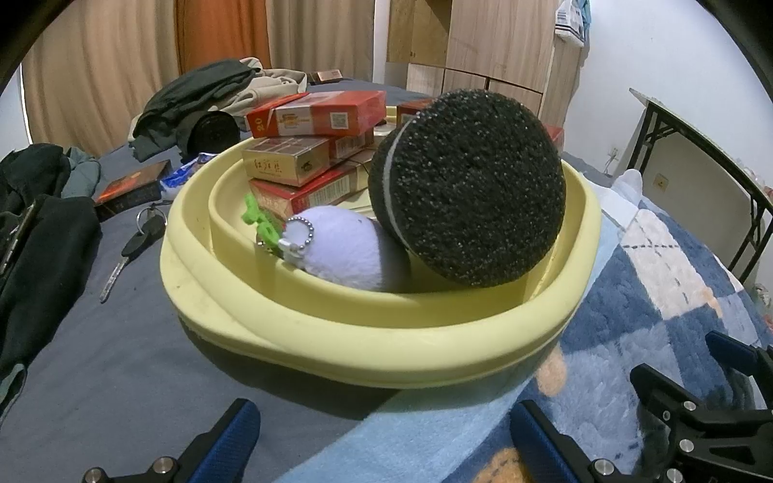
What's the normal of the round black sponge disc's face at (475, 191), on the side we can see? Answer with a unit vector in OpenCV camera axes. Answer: x=0.19, y=0.19, z=-0.96
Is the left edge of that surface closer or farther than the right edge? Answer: Closer.
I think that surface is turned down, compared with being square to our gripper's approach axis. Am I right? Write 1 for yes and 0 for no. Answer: 1
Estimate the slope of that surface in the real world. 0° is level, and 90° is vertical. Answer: 64 deg.
